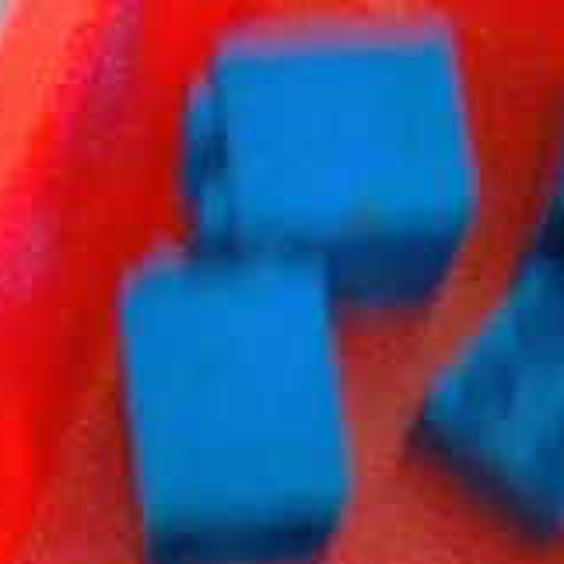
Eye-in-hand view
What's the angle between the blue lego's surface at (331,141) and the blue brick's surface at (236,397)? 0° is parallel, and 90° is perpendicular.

1°

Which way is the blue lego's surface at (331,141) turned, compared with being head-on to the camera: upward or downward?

Up

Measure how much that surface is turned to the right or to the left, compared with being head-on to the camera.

Right by 10°

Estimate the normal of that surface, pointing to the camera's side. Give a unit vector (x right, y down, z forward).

[0.11, -0.46, -0.88]

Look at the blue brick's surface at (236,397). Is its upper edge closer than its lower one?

No

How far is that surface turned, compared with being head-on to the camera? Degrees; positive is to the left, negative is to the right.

-5

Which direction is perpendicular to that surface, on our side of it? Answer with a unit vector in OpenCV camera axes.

[0.11, -0.48, -0.87]

